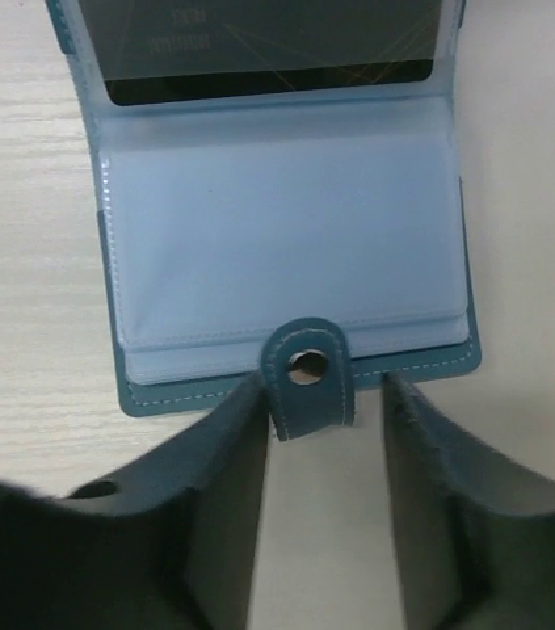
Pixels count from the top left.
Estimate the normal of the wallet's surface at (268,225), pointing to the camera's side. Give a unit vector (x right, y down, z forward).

(0.02, 0.01, -1.00)

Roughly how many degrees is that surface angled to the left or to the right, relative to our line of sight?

0 deg.

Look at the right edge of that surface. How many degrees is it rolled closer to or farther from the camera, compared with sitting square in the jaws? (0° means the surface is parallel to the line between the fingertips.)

Farther by 6 deg.

